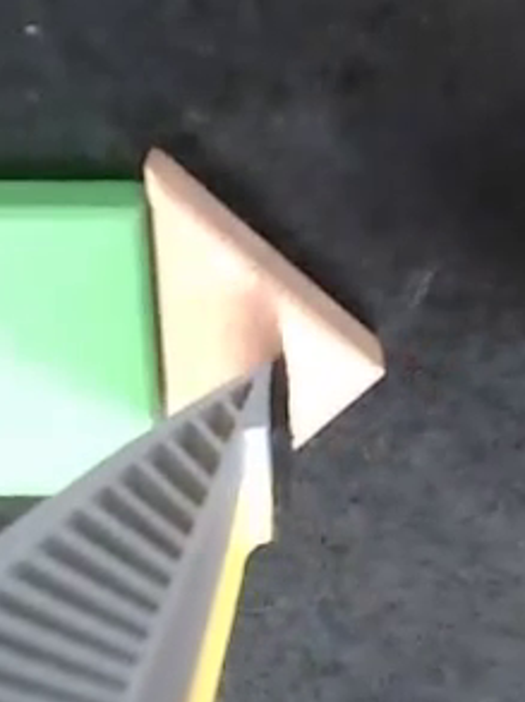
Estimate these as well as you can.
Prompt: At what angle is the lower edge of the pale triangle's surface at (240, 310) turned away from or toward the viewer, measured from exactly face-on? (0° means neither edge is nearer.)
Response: 30 deg away

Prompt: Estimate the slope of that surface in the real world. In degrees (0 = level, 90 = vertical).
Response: 3 deg

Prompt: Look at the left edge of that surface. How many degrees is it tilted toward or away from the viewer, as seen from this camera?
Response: 4 deg away

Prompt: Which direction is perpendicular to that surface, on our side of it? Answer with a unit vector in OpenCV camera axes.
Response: (-0.04, 0.54, -0.84)

